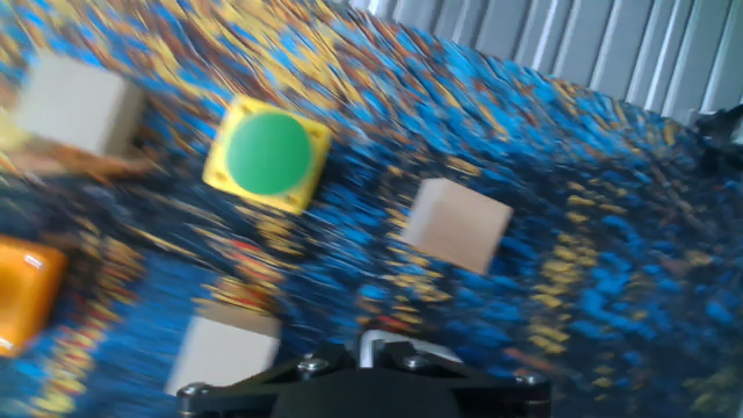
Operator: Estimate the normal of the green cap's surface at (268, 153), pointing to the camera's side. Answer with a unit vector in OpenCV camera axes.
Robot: x=0.18, y=0.01, z=-0.98
